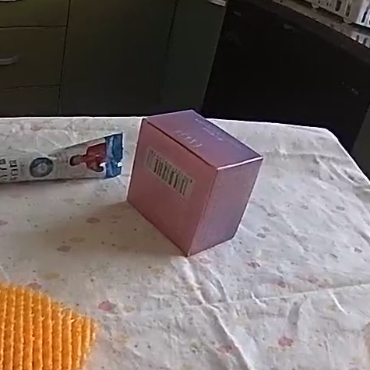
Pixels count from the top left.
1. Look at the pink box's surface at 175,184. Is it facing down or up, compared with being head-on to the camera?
Down
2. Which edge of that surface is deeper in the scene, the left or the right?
Left
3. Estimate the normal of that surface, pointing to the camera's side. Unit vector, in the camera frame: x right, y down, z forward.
x=-0.70, y=0.21, z=-0.69
